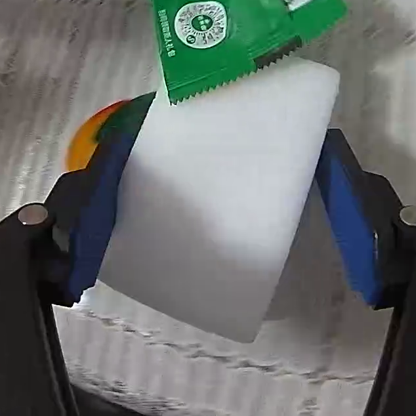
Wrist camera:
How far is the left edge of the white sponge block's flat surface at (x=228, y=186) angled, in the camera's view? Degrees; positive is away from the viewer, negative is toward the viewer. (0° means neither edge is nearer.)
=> 6
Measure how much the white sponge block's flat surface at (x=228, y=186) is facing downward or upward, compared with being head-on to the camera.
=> Up by 6 degrees
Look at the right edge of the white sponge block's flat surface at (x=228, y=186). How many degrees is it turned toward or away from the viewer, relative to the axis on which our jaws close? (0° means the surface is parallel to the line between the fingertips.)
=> Toward by 7 degrees
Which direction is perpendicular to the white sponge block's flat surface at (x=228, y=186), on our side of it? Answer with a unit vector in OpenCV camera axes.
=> [-0.15, -0.05, -0.99]
